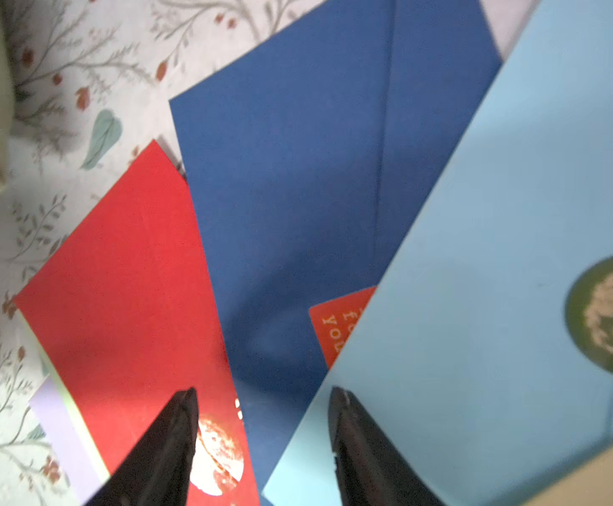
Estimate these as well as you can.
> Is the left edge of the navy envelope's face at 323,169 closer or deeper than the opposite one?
Deeper
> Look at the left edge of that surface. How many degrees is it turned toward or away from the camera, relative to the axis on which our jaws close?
22° away
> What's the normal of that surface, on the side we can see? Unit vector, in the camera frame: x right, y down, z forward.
(-0.23, 0.05, -0.97)
